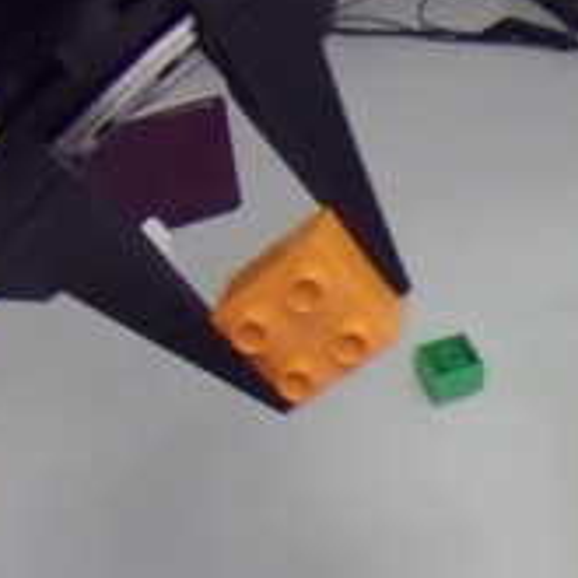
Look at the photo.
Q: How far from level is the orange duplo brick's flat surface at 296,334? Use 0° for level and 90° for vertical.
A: 73°
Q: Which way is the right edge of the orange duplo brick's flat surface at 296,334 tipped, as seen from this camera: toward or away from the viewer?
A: toward
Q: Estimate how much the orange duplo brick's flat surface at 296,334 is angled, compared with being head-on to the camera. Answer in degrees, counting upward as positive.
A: -24
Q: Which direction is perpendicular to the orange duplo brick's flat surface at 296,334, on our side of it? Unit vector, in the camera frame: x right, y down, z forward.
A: [-0.24, 0.35, -0.91]
